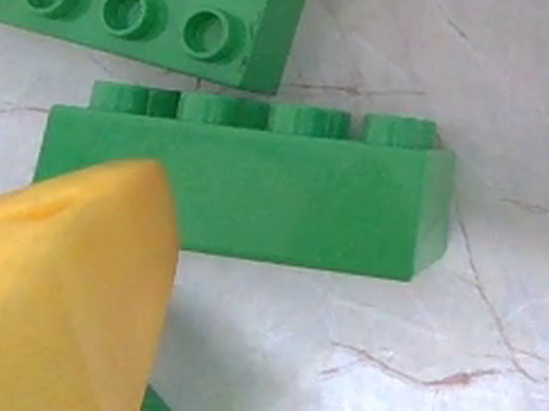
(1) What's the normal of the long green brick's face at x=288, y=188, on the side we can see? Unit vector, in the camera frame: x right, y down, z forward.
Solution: (-0.33, 0.06, -0.94)
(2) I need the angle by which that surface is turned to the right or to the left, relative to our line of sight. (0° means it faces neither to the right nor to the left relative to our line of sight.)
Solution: 18° left
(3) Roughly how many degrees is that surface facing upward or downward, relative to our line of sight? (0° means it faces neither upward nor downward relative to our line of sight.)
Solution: 3° down
